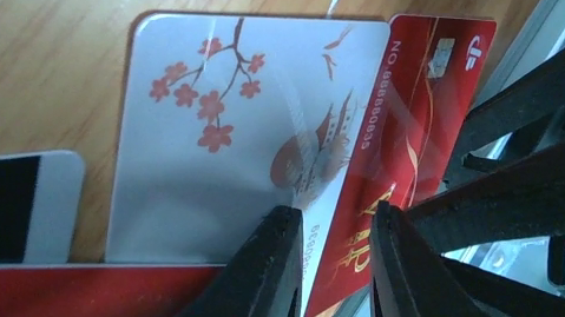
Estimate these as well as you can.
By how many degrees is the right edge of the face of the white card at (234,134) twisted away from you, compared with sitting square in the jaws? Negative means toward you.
45

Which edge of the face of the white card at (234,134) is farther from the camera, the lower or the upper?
Lower.

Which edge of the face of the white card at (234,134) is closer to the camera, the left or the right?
Left.

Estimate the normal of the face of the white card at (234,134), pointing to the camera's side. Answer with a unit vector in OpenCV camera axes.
[0.64, 0.49, -0.59]

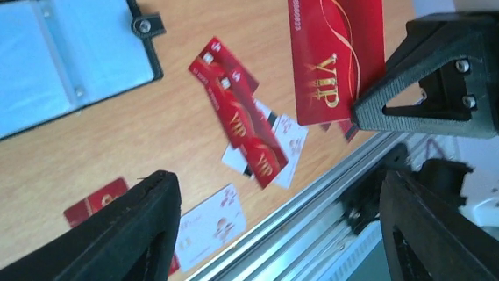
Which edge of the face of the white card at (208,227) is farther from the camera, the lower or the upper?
Lower.

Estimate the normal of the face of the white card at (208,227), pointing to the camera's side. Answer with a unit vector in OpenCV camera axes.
[0.59, 0.09, -0.80]

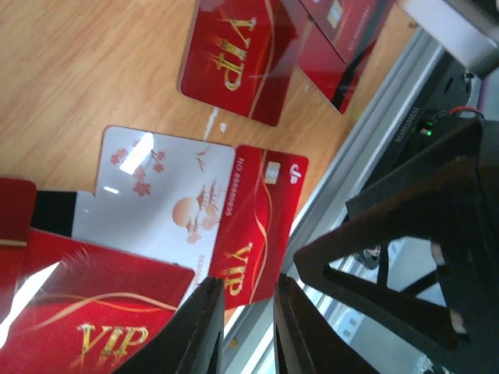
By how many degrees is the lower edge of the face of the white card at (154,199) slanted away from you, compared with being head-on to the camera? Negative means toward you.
20

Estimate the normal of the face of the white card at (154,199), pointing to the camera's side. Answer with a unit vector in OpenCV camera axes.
[0.66, 0.28, -0.70]

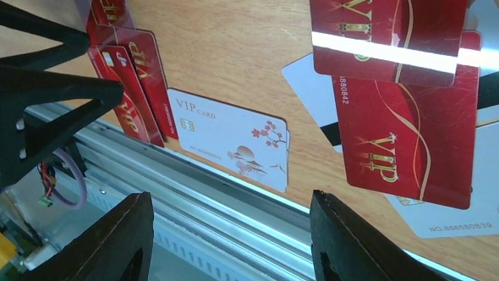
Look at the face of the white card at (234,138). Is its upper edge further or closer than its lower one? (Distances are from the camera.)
Closer.

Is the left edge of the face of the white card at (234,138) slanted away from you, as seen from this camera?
Yes.

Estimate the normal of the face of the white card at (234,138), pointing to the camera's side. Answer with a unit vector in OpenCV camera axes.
[-0.49, 0.60, -0.63]

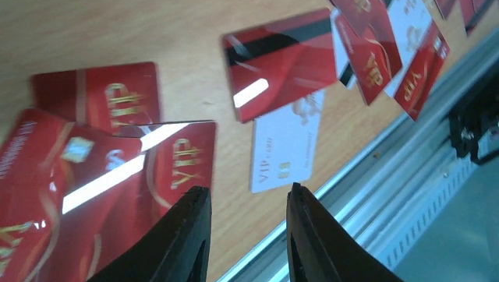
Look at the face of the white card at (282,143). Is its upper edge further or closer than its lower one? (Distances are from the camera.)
Closer.

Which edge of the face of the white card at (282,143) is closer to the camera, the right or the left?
Left.

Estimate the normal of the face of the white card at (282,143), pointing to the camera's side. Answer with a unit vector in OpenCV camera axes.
[0.55, 0.32, -0.77]

